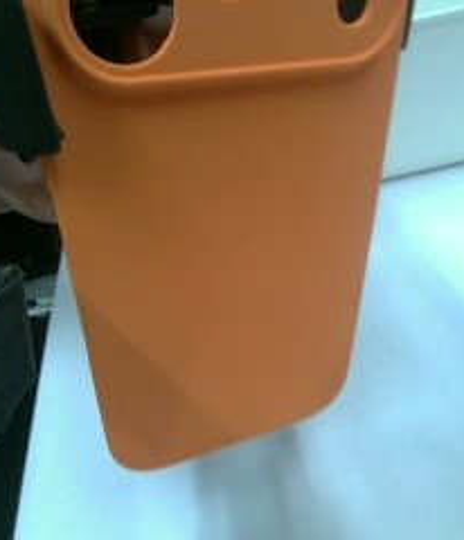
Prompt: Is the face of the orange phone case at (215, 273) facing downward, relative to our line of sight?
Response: Yes.

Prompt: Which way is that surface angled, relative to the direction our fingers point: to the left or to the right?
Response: To the right.

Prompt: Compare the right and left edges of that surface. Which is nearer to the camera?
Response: The left edge.

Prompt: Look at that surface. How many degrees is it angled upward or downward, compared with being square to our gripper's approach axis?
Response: 17° downward.

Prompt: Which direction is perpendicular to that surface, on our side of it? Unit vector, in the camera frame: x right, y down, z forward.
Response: (0.35, 0.52, -0.77)

